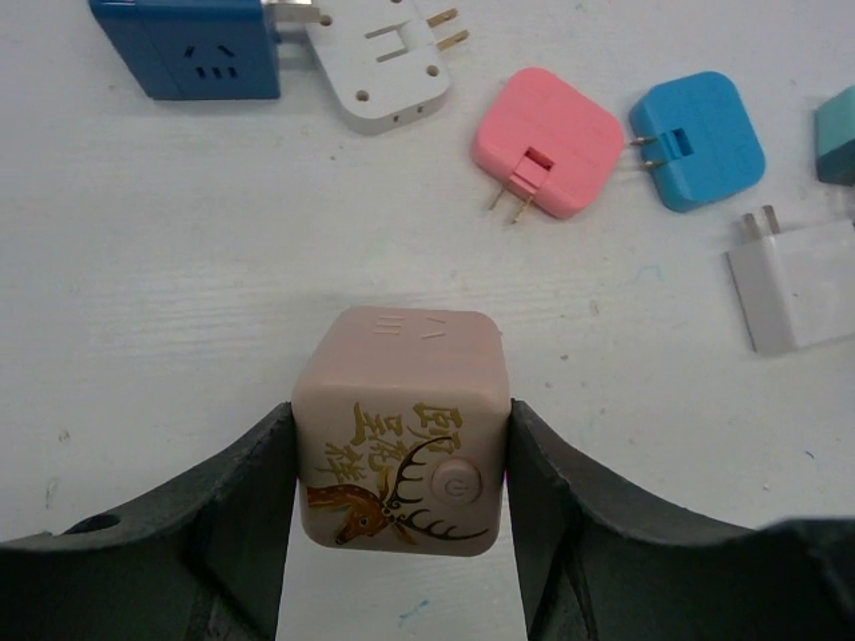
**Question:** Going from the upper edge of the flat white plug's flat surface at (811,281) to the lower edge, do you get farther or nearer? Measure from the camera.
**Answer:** Nearer.

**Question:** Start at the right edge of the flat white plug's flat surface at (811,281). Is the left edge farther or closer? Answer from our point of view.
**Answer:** Closer.

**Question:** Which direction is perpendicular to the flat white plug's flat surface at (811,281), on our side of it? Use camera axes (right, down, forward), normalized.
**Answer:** [0.13, -0.13, -0.98]

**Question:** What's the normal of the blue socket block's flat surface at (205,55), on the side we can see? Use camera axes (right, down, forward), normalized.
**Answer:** [0.11, 0.99, -0.13]

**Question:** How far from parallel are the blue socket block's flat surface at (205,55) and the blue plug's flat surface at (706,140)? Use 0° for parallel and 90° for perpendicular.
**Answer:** 89 degrees.

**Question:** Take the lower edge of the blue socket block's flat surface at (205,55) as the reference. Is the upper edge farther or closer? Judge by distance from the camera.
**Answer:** Closer.

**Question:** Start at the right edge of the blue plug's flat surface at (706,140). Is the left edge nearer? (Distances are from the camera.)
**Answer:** Yes.

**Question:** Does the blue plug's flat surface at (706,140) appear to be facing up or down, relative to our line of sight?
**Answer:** Up.

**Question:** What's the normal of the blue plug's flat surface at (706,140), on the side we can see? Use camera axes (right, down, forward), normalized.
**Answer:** [0.13, -0.12, -0.98]

